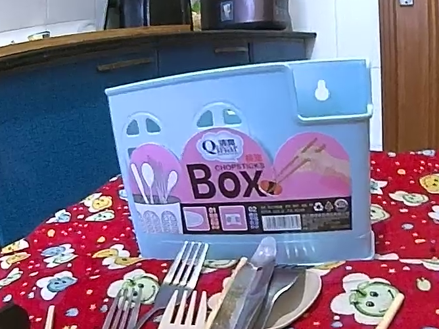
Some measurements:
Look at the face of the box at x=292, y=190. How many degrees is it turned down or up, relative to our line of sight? 19 degrees down
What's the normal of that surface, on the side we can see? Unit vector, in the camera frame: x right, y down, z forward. x=-0.27, y=0.27, z=-0.92
